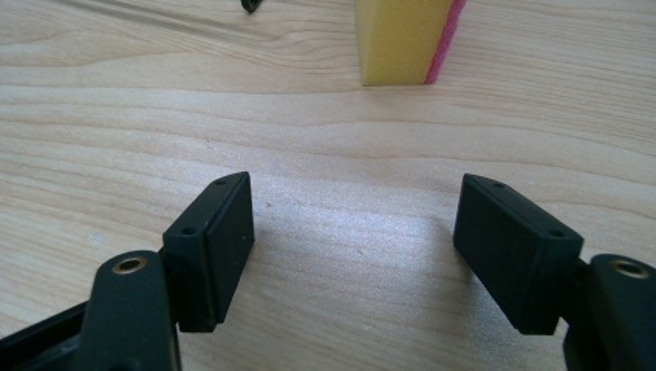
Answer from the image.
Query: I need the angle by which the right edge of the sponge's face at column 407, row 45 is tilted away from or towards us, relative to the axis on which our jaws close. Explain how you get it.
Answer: Normal (right, down, forward): x=0.04, y=0.89, z=-0.45
Line between the fingertips: x=1.00, y=0.01, z=0.01
Result: Away by 2 degrees.
